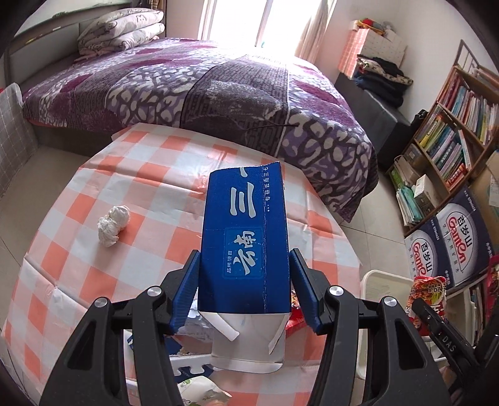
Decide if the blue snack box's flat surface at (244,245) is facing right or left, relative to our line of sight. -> left
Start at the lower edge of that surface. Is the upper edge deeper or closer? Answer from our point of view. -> deeper
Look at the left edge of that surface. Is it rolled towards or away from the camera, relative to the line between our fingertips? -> away
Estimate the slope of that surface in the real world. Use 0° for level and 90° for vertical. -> 21°
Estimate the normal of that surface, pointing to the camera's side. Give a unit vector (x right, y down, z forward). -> (-0.13, -0.52, -0.85)
